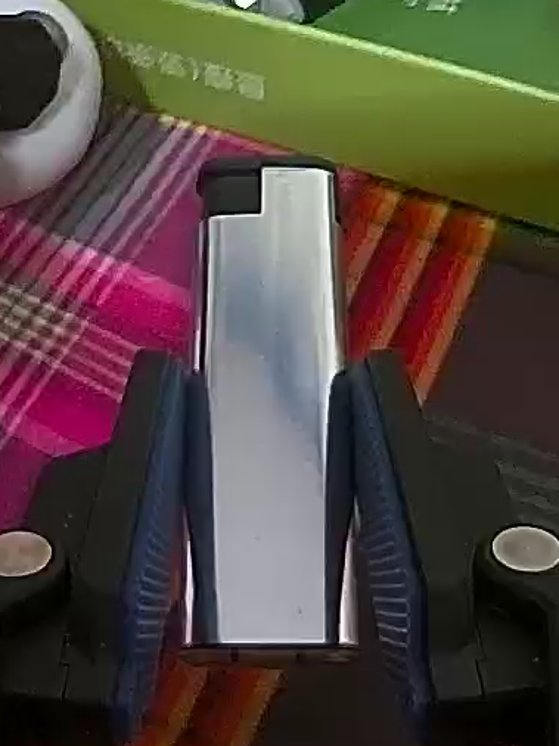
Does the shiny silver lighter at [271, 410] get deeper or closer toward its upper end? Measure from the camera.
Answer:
Deeper.
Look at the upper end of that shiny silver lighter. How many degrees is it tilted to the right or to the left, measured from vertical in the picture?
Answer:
Right by 1 deg.
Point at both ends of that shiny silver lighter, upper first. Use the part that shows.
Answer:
[273, 158] and [268, 661]
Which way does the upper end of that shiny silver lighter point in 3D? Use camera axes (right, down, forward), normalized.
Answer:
x=0.00, y=-0.92, z=0.40
